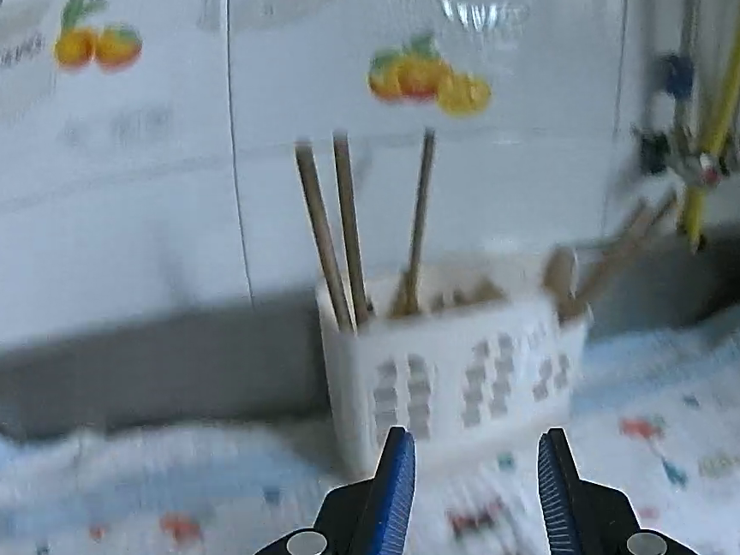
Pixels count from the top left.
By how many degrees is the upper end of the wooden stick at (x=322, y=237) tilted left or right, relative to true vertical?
left by 8°
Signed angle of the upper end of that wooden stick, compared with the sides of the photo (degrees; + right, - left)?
-13
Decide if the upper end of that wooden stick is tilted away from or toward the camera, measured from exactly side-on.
toward the camera
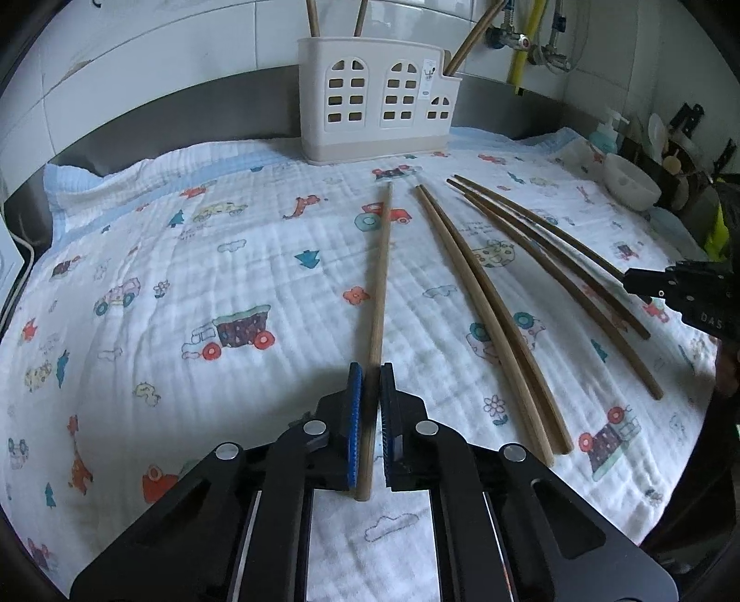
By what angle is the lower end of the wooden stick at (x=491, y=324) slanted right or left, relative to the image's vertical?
right by 25°
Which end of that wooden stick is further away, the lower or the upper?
the upper end
